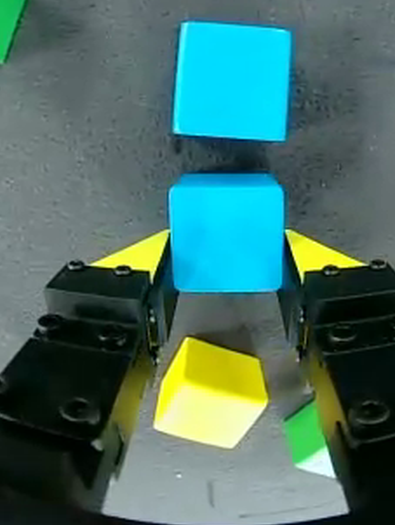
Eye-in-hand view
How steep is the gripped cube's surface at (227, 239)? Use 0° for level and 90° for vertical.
1 degree
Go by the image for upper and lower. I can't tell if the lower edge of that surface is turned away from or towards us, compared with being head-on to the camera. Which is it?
away
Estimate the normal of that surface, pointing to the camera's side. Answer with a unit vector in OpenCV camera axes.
[-0.05, 0.36, -0.93]
